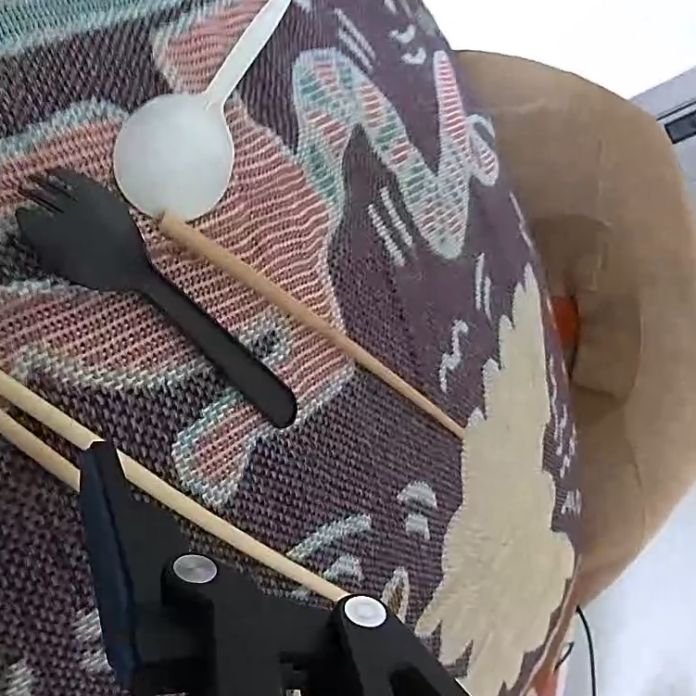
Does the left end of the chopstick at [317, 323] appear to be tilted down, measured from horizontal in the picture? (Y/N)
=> N
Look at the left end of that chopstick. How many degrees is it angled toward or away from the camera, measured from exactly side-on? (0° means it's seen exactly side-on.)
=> toward by 46 degrees
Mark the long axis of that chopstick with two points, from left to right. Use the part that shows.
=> [159, 219] and [464, 436]
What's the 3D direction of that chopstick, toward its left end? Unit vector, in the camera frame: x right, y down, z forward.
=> x=-0.59, y=-0.40, z=-0.70
